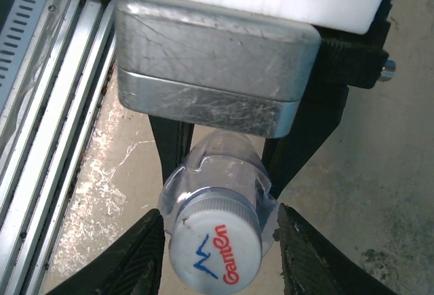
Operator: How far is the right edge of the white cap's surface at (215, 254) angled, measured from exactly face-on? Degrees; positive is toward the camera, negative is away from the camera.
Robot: 5
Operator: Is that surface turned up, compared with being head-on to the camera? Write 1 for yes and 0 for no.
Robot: 0
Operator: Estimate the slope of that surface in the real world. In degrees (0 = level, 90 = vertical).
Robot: 18 degrees
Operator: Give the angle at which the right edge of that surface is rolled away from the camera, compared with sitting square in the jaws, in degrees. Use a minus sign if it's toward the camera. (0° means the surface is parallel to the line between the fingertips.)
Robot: -2
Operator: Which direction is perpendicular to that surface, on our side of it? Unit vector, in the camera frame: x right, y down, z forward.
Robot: (-0.06, 0.20, -0.98)
